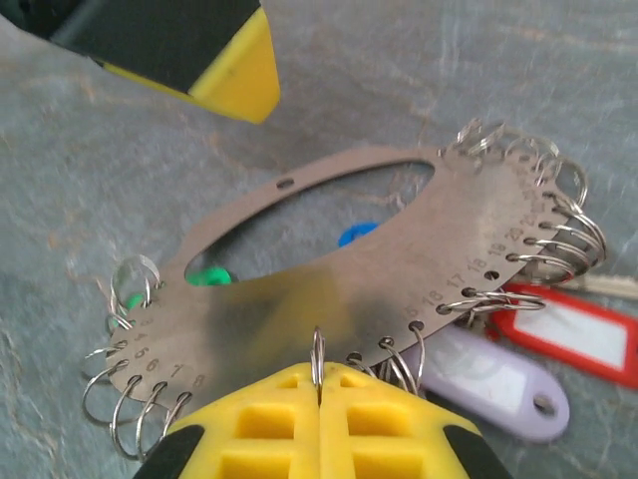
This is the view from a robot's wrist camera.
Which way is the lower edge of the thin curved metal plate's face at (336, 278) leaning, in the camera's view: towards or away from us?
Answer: towards us
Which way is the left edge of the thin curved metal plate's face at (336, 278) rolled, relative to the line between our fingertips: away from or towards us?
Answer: away from us
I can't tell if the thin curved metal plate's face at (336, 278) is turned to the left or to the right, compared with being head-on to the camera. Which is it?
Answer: to the left
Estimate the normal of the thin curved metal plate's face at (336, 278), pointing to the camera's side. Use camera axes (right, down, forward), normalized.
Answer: [-0.26, -0.79, -0.56]
